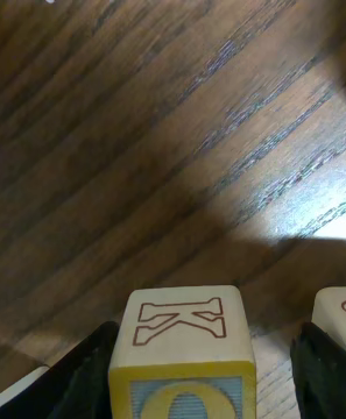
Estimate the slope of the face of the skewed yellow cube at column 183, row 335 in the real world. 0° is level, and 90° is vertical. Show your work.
Normal (right, down, forward): x=-0.07, y=-0.96, z=-0.29
Up: x=-0.05, y=0.30, z=-0.95
Result: 89 degrees
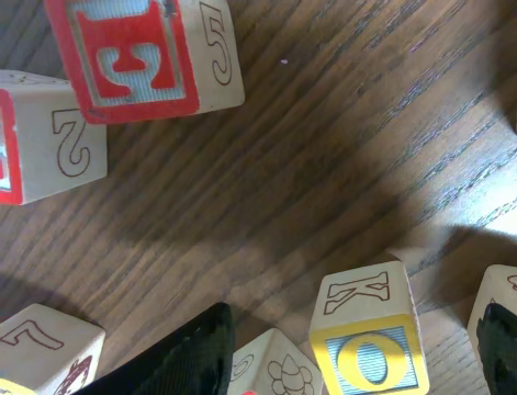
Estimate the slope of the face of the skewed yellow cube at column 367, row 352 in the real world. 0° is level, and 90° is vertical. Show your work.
Normal (right, down, forward): x=-0.29, y=0.33, z=-0.90
Up: x=-0.30, y=0.31, z=-0.90
Result: 1 degree
